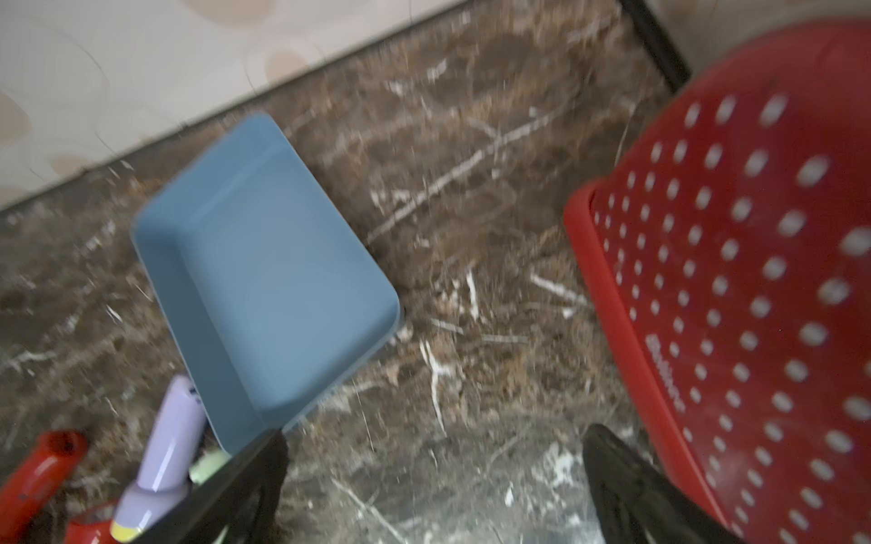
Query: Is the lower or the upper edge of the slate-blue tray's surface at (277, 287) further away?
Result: upper
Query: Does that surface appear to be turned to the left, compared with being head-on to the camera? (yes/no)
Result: yes
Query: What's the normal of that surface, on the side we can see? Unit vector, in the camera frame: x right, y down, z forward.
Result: (-0.18, -0.23, -0.96)
